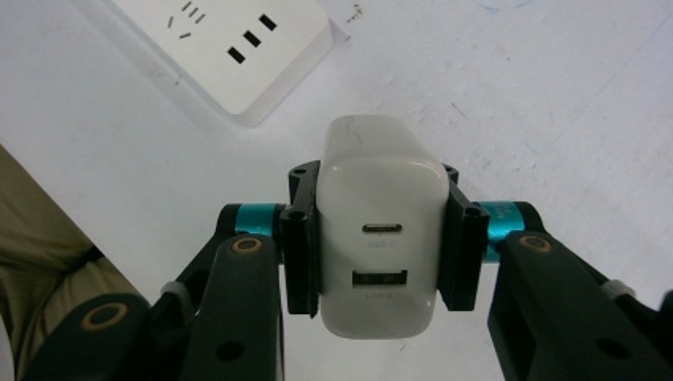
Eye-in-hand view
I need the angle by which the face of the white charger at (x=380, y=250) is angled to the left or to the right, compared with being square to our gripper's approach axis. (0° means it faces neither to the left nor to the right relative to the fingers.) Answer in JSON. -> {"direction": "right", "degrees": 1}
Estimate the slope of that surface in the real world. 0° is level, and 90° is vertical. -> 21°
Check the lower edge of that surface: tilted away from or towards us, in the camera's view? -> Away
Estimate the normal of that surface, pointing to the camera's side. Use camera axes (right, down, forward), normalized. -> (0.02, 0.28, -0.96)
